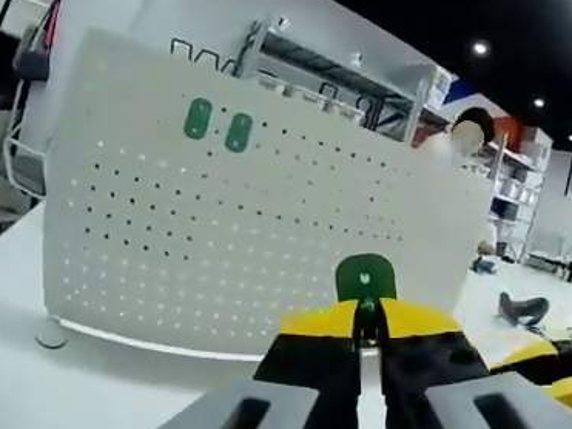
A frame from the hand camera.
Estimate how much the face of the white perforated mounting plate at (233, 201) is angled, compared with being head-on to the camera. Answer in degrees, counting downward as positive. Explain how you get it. Normal (right, down, forward): x=0.31, y=0.29, z=-0.90
Result: 15
